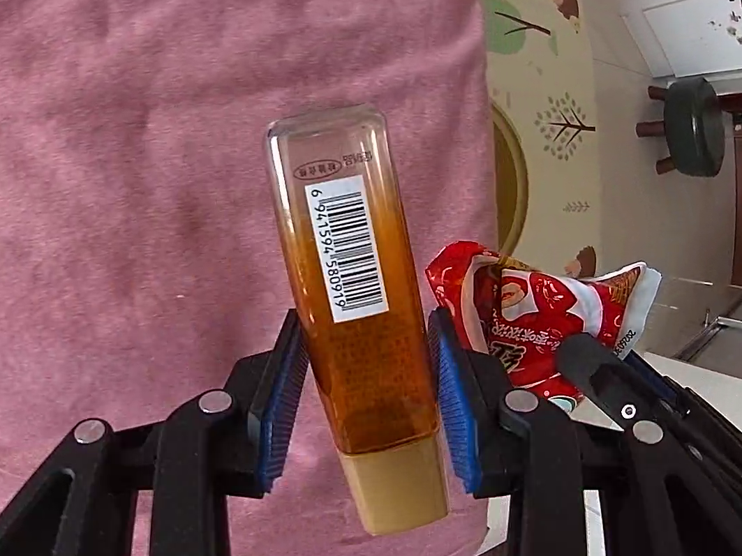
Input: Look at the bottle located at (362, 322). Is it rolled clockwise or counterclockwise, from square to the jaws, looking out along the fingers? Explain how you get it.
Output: Ends: upper (325, 110); lower (403, 530)
Axis, lower to upper (right, down, forward): x=-0.16, y=-0.96, z=-0.25
Fingers: x=-0.02, y=-0.40, z=0.92
Result: Counterclockwise.
